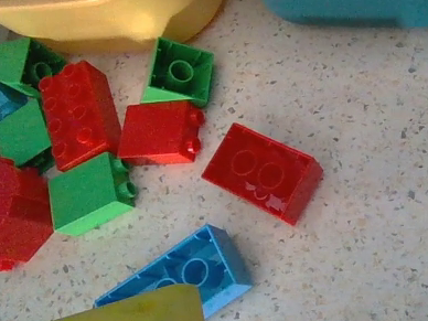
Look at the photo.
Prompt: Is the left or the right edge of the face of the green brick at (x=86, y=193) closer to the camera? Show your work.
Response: Normal (right, down, forward): x=-0.44, y=-0.32, z=-0.84
Result: right

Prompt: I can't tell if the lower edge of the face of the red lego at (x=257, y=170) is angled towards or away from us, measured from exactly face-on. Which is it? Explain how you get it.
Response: Normal (right, down, forward): x=-0.43, y=-0.33, z=-0.84
Result: towards

